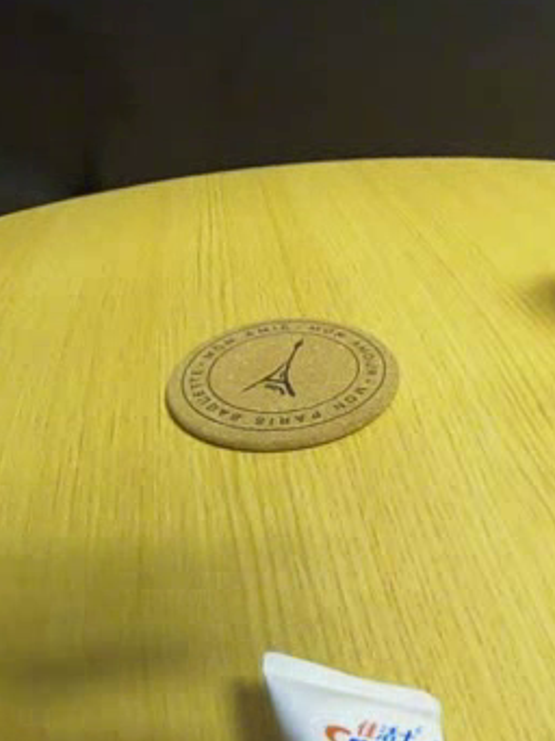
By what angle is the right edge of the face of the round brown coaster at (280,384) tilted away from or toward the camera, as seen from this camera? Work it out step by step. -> Normal (right, down, forward): (-0.07, -0.82, -0.57)
Result: 7° toward.
